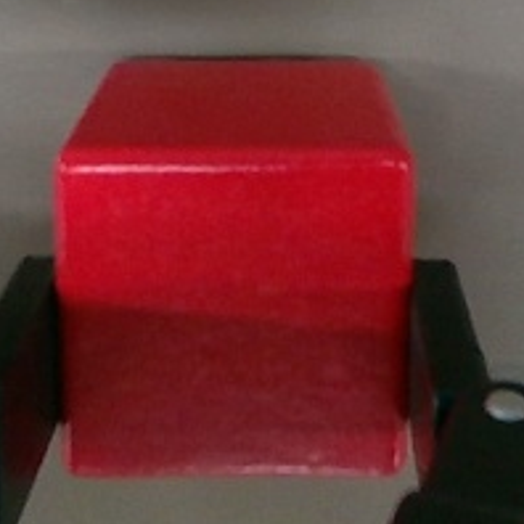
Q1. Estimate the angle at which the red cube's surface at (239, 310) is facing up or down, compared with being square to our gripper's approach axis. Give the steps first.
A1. Normal (right, down, forward): [0.00, 0.43, -0.90]
Fingers: [0.04, -0.39, 0.92]
Result: Down by 2 degrees

